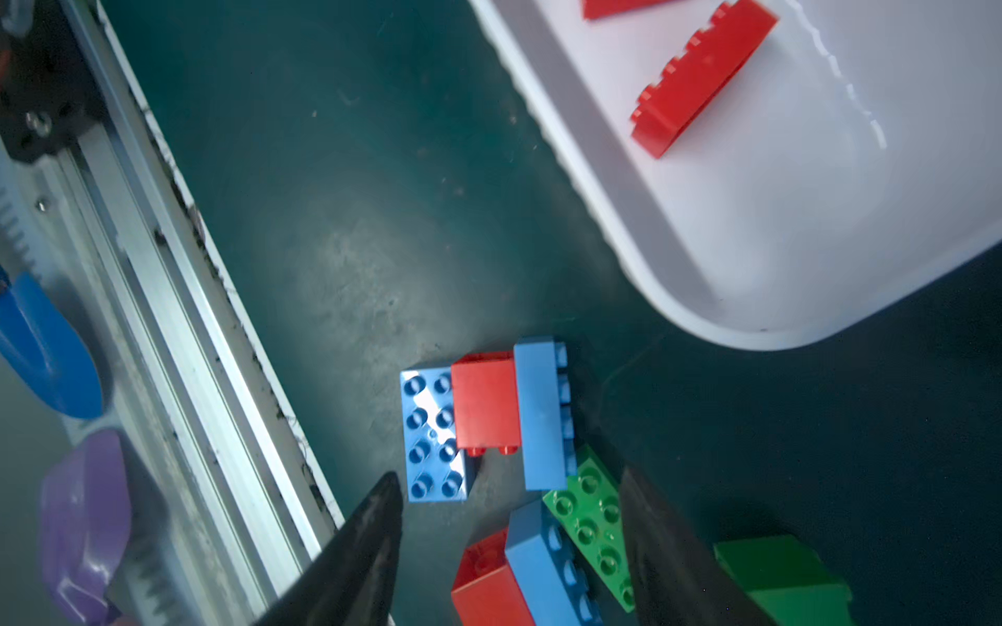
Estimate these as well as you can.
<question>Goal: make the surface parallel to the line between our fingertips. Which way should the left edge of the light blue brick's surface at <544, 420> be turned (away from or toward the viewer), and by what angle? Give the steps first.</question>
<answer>Normal (right, down, forward): x=-0.14, y=0.04, z=-0.99
Line between the fingertips: x=1.00, y=0.00, z=0.00
Result: Turn it toward the viewer by 8°</answer>
